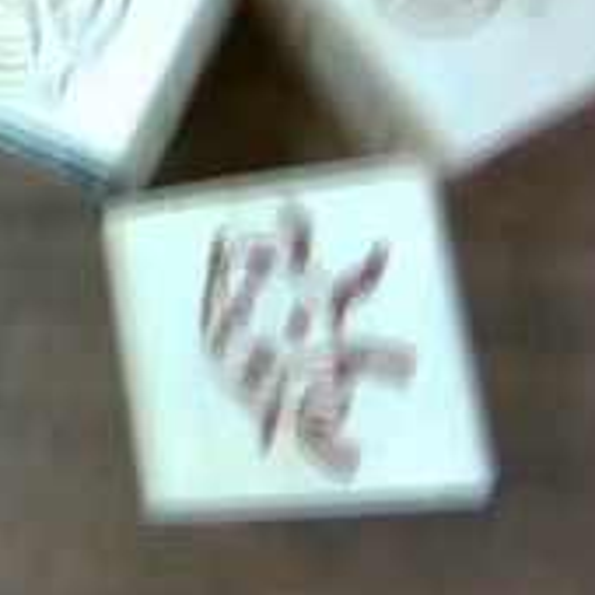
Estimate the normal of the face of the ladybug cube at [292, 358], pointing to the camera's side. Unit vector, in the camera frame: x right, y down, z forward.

(0.05, -0.06, -1.00)

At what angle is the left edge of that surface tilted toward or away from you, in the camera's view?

Toward by 3 deg.

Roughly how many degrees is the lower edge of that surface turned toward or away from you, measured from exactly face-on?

0 deg.

